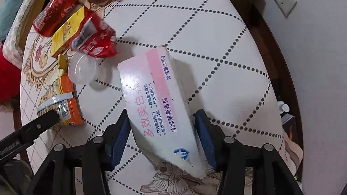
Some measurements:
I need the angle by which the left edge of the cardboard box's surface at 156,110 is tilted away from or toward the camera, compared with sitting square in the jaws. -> Away by 16 deg
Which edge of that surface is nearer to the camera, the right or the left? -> Right
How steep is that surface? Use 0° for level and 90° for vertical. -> 1 deg
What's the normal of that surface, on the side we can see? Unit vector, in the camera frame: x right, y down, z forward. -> (-0.20, -0.06, -0.98)
